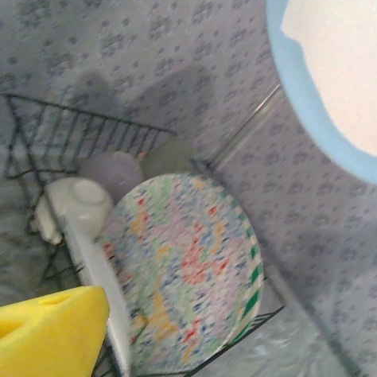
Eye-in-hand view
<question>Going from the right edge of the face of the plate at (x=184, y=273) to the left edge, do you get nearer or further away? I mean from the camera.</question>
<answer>Further away.</answer>
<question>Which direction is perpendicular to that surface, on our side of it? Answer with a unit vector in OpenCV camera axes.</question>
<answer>(-0.57, -0.19, -0.80)</answer>
